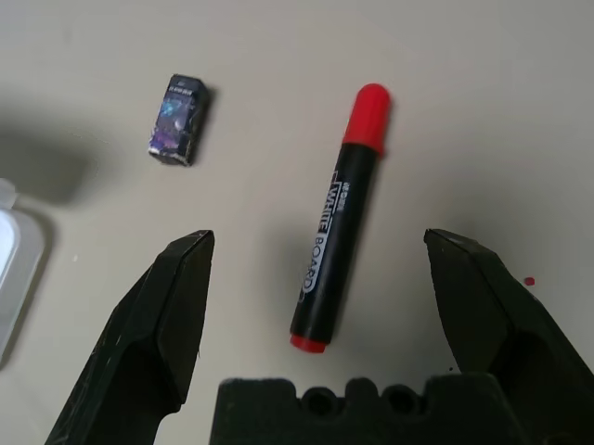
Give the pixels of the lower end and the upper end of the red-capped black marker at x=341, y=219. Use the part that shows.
x=306, y=351 and x=376, y=84
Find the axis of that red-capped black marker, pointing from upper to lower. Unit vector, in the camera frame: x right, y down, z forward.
x=-0.26, y=0.96, z=-0.11
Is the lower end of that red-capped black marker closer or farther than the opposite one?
Closer
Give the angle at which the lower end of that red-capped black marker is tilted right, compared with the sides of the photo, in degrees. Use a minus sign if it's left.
-15
